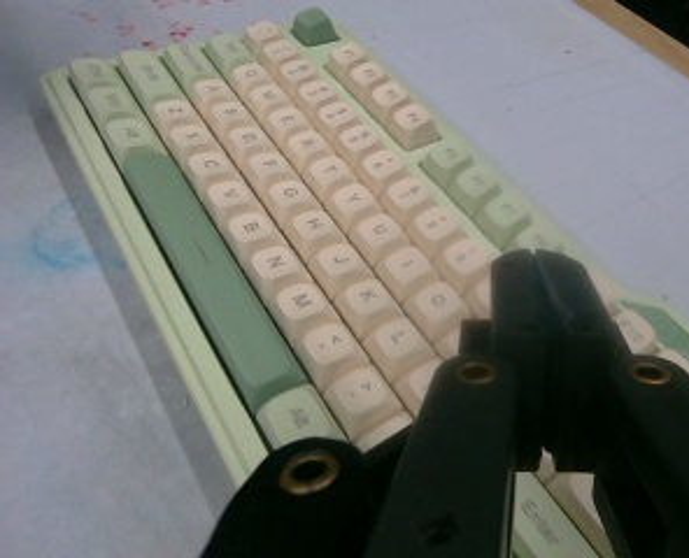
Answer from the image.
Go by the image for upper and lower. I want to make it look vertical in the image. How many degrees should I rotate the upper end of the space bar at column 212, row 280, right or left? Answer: turn it 31 degrees right
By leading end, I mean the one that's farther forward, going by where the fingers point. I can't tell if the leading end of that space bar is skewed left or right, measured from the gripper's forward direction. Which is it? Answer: left
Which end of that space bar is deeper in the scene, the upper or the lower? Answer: upper
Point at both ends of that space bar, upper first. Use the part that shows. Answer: column 134, row 149 and column 282, row 396
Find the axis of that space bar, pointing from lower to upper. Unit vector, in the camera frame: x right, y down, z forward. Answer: x=-0.49, y=-0.67, z=0.55
